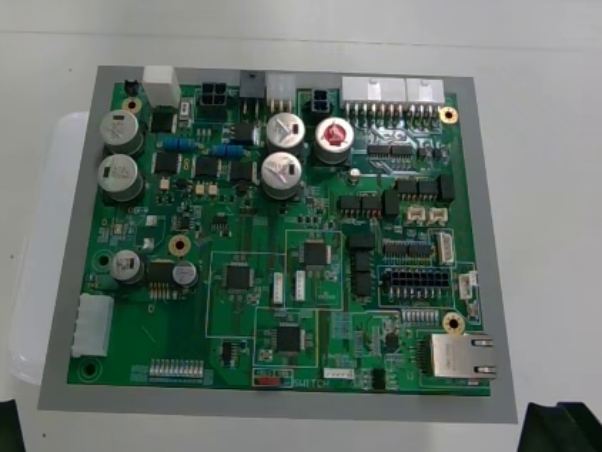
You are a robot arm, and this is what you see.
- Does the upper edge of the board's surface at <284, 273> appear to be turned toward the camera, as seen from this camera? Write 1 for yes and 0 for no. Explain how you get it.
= Normal (right, down, forward): (0.04, -0.26, -0.96)
Result: 0
